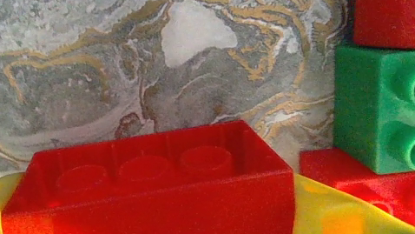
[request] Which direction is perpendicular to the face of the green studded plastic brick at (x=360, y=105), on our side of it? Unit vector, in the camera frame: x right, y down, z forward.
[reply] x=-0.97, y=0.11, z=-0.22
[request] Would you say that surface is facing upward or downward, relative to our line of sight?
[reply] Downward.
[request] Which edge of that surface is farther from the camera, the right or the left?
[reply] The left edge.
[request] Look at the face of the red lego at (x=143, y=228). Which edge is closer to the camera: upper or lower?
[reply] The upper edge.
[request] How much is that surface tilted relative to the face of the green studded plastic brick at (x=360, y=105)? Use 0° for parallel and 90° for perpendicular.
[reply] 90°.
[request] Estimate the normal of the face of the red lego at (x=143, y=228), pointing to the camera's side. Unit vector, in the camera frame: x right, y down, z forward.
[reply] x=0.24, y=0.28, z=-0.93
